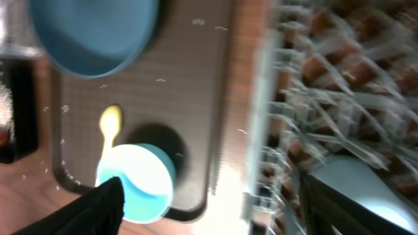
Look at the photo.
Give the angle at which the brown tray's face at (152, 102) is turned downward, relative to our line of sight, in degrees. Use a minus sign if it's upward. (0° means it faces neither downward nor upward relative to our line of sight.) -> 6
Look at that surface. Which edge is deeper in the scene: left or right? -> The left edge
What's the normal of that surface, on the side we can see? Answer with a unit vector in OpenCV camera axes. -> (-0.23, 0.15, -0.96)
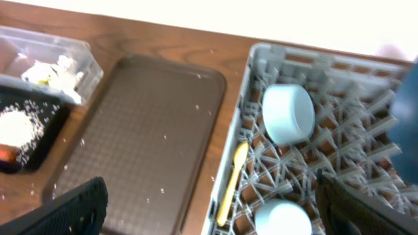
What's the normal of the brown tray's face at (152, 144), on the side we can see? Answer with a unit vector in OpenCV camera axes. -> (-0.06, -0.42, -0.91)
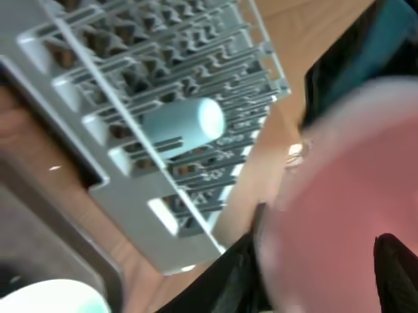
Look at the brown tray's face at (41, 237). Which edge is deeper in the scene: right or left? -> The right edge
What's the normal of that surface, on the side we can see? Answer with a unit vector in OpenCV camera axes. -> (0.80, -0.21, -0.56)
